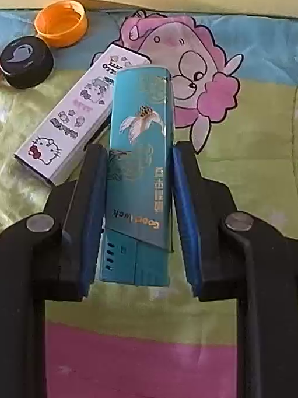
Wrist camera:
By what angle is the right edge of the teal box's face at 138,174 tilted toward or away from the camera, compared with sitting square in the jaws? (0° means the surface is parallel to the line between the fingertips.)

6 degrees toward.

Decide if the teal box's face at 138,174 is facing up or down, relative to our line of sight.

Up.

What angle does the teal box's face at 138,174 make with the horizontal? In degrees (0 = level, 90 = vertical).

2 degrees.

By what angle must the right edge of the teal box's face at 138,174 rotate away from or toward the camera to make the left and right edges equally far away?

Turn it 7 degrees away from the camera.

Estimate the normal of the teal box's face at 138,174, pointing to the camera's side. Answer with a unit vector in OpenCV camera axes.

x=-0.08, y=-0.27, z=-0.96

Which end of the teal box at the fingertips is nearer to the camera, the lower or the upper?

Lower.

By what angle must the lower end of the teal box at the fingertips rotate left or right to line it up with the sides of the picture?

Turn it 2 degrees right.

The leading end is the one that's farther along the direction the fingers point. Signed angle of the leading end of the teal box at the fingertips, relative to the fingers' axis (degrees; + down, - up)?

-38

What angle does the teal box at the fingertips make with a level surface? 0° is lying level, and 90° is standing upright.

2 degrees.

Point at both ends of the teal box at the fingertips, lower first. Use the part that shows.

134,284 and 143,65

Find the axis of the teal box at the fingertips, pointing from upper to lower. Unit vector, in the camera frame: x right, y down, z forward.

x=-0.02, y=0.96, z=-0.27

